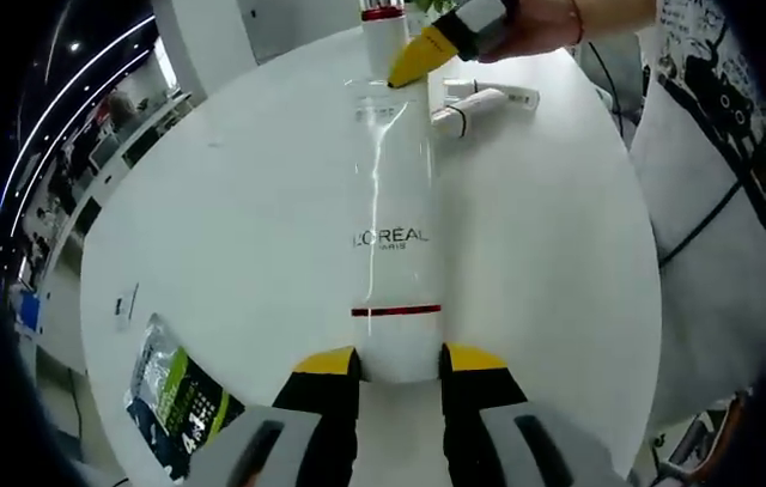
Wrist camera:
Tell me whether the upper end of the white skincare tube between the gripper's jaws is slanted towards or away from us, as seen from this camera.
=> away
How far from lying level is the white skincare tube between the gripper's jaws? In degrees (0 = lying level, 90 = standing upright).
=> 20 deg
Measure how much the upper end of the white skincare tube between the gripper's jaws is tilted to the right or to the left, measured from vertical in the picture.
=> 0 deg
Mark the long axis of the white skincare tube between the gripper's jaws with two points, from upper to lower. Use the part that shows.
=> 394,79 and 396,382
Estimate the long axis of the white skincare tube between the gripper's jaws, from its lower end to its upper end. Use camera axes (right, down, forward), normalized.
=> [0.01, -0.97, 0.25]
